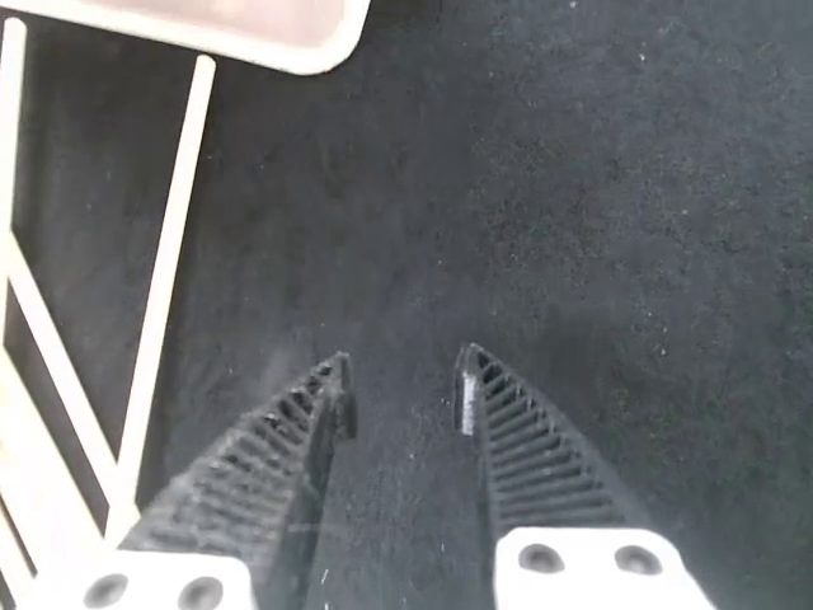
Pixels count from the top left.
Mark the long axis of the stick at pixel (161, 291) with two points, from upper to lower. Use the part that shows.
(205, 56) and (114, 538)
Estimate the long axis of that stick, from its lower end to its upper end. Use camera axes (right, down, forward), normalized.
x=0.11, y=-0.98, z=0.16
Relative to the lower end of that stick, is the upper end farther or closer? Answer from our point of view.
farther
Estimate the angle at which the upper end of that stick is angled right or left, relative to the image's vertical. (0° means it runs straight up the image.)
right by 11 deg
